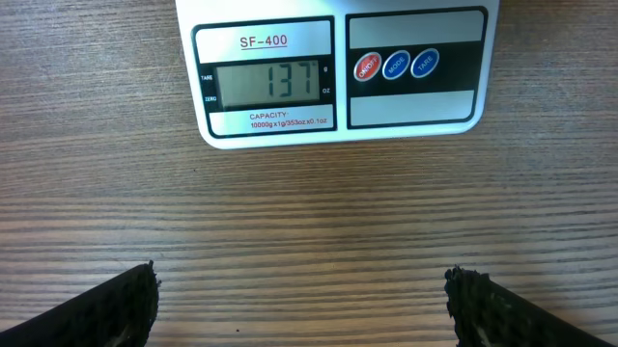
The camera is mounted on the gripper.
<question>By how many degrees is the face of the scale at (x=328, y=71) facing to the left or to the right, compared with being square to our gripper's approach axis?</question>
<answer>to the right by 1°</answer>
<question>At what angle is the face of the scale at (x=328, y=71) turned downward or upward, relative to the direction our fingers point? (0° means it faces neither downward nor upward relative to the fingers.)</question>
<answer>upward by 4°</answer>
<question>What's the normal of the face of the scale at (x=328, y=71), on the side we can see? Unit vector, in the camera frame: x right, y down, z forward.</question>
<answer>x=0.02, y=0.37, z=-0.93</answer>
